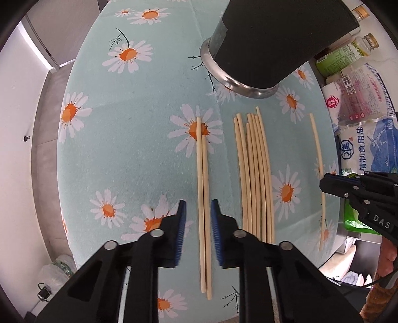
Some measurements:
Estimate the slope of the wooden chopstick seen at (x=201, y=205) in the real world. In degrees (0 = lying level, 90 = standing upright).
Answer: 0°.
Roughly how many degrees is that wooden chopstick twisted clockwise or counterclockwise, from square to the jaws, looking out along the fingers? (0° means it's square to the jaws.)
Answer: Counterclockwise by 2°.
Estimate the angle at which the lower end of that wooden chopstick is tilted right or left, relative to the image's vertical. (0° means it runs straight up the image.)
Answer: Right by 2°.
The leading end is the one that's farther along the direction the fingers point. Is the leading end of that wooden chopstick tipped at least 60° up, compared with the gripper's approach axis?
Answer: Yes.
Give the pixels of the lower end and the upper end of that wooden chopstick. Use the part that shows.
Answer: (x=203, y=292) and (x=198, y=117)
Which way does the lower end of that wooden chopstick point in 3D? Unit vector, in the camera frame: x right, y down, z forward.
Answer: [0.03, 0.99, -0.10]
